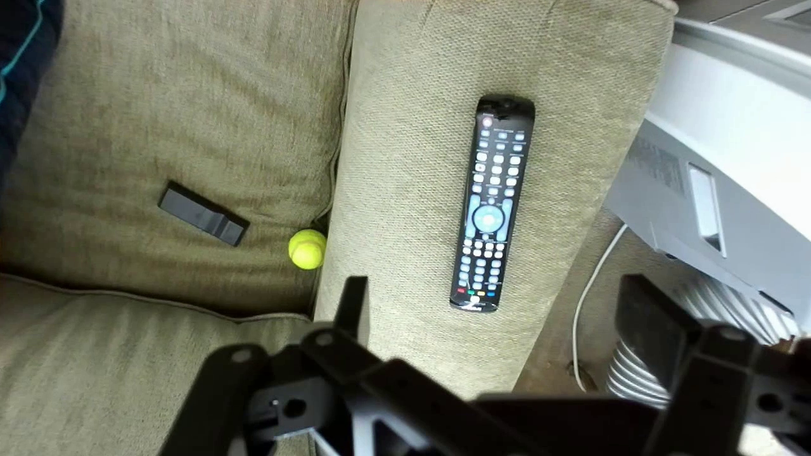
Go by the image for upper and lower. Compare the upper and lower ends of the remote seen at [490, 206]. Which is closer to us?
the upper end

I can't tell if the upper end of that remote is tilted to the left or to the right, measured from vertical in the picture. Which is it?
to the right

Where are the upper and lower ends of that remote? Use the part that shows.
[511, 96] and [469, 311]

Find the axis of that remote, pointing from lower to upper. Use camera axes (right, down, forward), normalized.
(0.10, -0.90, -0.41)

